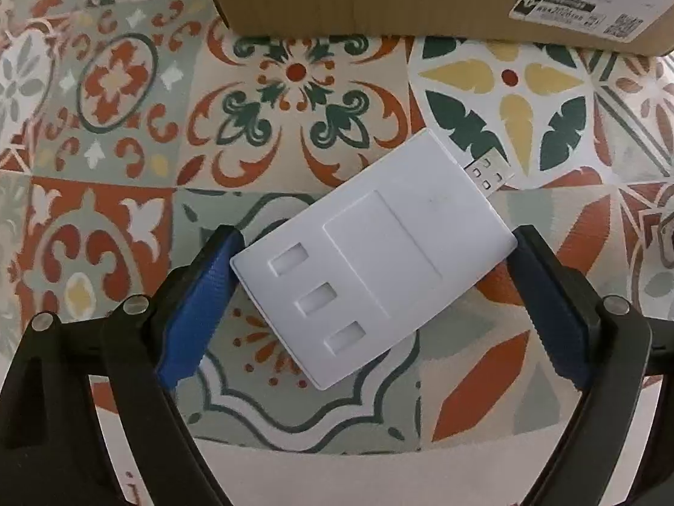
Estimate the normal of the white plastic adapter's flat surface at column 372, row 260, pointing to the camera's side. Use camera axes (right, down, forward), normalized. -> [-0.07, -0.03, -1.00]
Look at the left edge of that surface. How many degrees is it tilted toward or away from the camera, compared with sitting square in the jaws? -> Toward by 1°.
